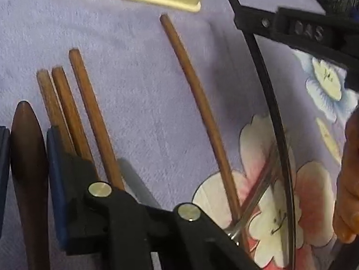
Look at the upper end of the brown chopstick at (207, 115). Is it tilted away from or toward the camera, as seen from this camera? away
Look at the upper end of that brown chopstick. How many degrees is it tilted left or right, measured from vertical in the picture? 20° left
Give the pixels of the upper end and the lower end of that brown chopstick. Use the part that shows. (161, 14) and (238, 220)
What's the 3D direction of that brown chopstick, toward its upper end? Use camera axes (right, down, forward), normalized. [-0.32, -0.90, 0.29]
